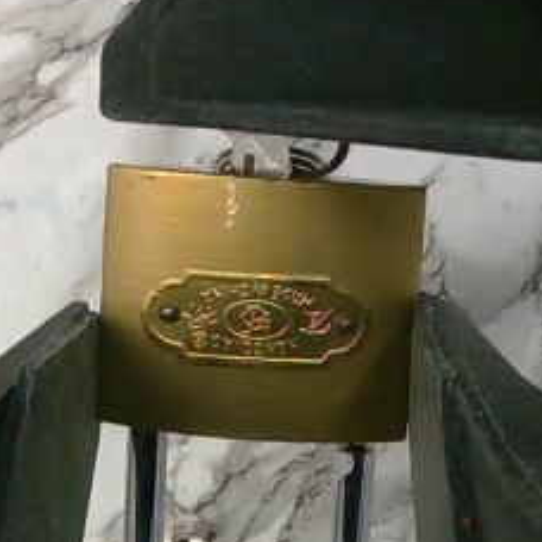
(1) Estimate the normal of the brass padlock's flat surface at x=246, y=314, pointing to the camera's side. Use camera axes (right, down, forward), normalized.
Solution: (-0.04, 0.21, -0.98)
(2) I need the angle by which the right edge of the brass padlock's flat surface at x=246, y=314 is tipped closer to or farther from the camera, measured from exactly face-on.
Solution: closer by 4 deg
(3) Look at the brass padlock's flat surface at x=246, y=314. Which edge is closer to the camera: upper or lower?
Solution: upper
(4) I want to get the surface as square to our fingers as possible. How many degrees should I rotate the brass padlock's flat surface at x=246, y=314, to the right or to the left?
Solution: turn it right by 1 deg
